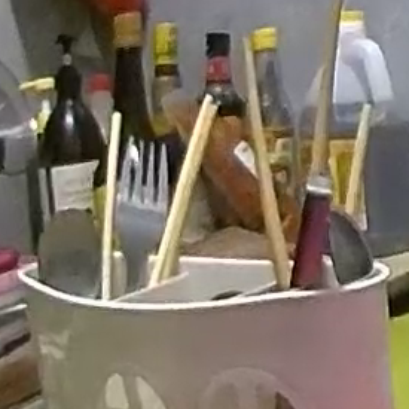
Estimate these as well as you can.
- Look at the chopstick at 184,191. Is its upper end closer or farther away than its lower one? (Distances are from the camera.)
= Farther away
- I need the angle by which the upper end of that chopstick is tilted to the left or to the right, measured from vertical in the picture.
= 15° to the right
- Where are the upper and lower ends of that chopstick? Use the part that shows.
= 213,95 and 160,288
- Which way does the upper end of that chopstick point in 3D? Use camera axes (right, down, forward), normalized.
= [0.26, -0.91, 0.32]
